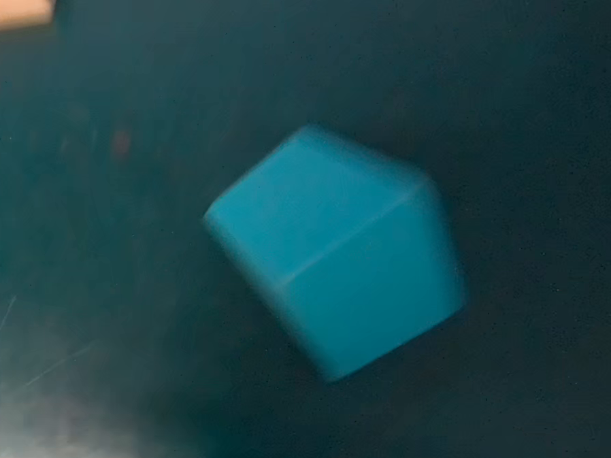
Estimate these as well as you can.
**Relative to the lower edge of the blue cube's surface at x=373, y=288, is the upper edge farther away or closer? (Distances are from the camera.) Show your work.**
Normal (right, down, forward): [0.52, 0.43, -0.74]
Result: closer

